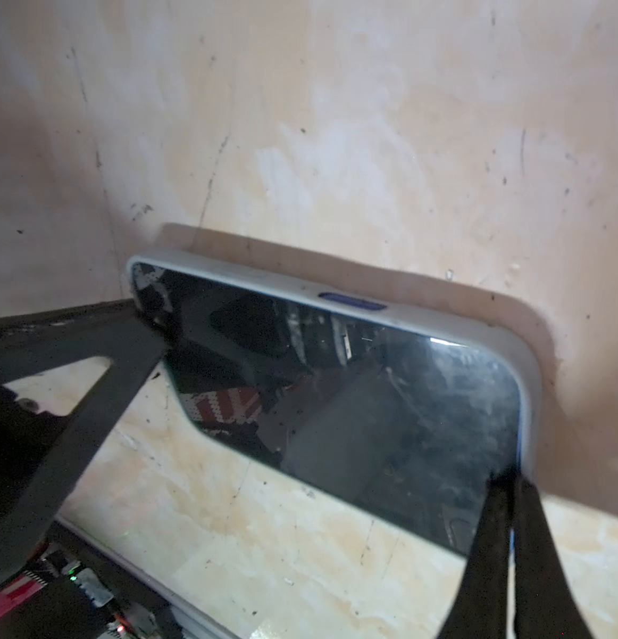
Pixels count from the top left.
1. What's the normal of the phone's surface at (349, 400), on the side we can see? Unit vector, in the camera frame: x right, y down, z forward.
[-0.73, 0.40, -0.55]
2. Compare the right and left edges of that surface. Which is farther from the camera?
The left edge
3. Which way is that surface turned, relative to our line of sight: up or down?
Down
